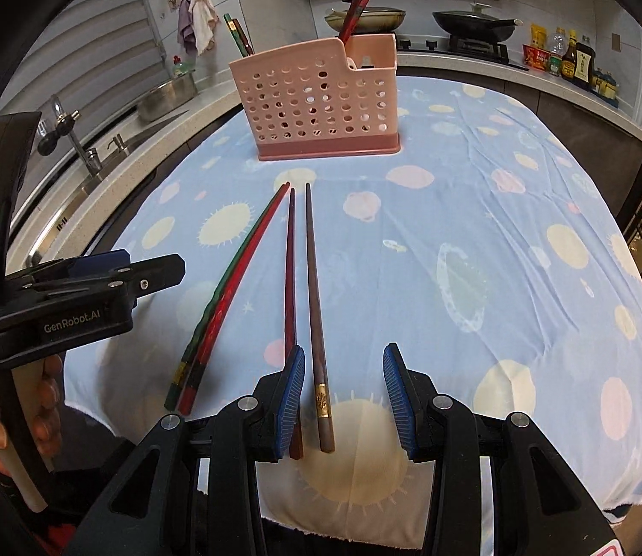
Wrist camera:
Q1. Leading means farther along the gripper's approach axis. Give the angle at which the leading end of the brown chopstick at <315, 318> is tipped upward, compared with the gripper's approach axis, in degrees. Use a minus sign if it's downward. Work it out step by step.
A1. Ends: upper <307, 182>; lower <328, 452>
Axis, lower to upper (right, down, forward): (-0.07, -0.79, 0.61)
Fingers: (0.08, -0.22, 0.97)
Result: 40

